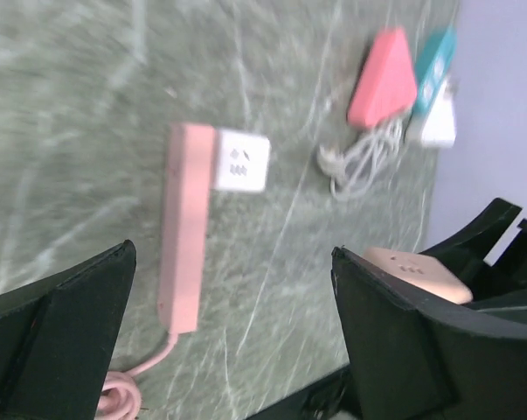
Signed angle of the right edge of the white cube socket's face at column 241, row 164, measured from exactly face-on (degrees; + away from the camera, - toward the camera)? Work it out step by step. Normal (right, down, forward): x=0.60, y=0.22, z=-0.77
Result: 34
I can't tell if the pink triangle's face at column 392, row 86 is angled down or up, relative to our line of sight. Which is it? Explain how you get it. Normal (right, down, forward): x=0.67, y=0.31, z=-0.67
Result: down
